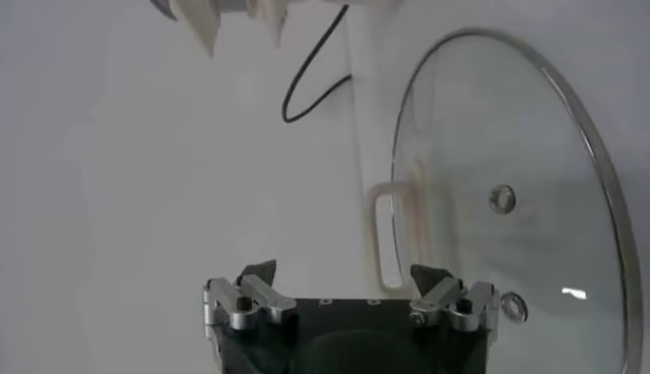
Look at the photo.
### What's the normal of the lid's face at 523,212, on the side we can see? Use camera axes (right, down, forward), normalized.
(-0.98, 0.11, -0.15)

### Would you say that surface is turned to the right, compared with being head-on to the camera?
No.

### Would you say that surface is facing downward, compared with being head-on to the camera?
Yes.

